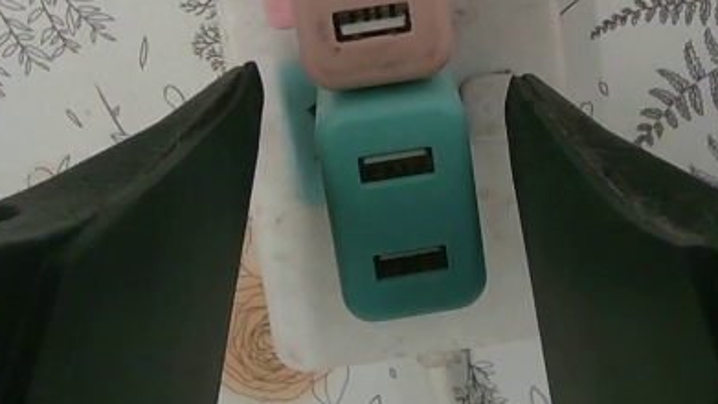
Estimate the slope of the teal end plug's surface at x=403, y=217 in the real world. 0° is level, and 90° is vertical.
2°
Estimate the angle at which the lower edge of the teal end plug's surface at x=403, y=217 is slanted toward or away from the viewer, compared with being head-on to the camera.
26° away
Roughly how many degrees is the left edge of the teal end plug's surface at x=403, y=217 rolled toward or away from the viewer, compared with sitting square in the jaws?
2° toward
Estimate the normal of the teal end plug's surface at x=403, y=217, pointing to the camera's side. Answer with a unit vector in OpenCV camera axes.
x=-0.01, y=0.42, z=-0.91
